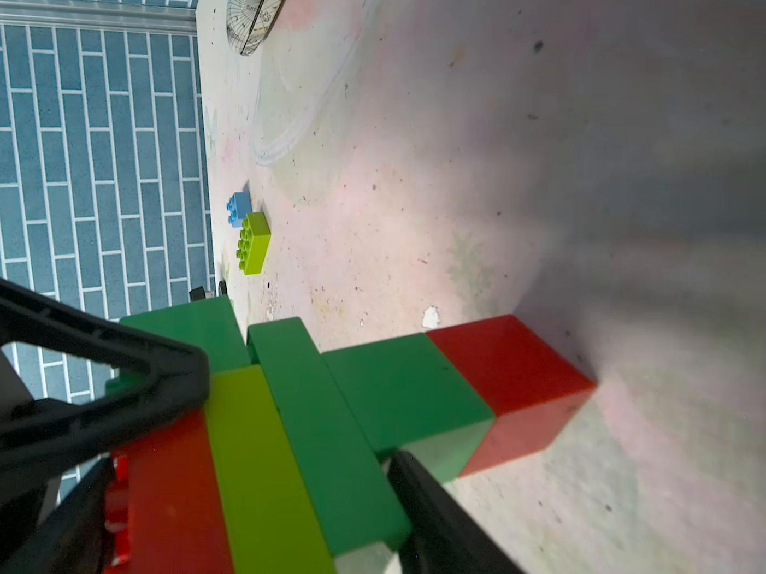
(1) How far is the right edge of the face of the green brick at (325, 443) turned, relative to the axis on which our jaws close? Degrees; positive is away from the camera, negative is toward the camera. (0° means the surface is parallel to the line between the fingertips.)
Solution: 4
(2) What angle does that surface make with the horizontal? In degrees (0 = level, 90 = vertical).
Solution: 88°
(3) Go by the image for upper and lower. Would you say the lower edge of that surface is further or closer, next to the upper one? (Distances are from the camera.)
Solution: closer
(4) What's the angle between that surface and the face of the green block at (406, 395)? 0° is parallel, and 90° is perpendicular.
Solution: 1°
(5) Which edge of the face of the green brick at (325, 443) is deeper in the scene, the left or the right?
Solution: right
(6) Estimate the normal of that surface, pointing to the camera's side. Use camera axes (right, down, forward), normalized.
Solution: x=0.27, y=-0.78, z=-0.57
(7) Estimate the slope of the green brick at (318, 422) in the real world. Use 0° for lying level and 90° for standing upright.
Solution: 1°
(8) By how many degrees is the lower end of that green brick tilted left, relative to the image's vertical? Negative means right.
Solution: -24
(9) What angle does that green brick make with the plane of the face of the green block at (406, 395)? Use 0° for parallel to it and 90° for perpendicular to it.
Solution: 0°
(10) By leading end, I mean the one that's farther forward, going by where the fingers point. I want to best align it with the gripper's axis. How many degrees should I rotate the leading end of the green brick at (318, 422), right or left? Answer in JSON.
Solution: {"turn": "right", "degrees": 17}
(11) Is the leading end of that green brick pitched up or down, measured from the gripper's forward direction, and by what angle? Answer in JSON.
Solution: {"direction": "up", "degrees": 9}
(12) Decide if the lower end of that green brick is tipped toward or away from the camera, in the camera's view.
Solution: toward
